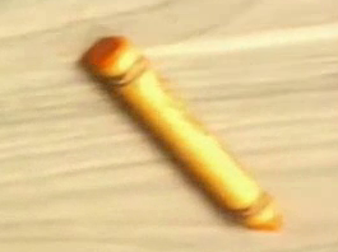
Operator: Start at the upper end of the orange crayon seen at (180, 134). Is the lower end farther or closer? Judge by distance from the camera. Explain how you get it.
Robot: Ends: lower (271, 234); upper (95, 41)
Axis, upper to lower (right, down, forward): [0.53, 0.68, 0.51]
Result: farther
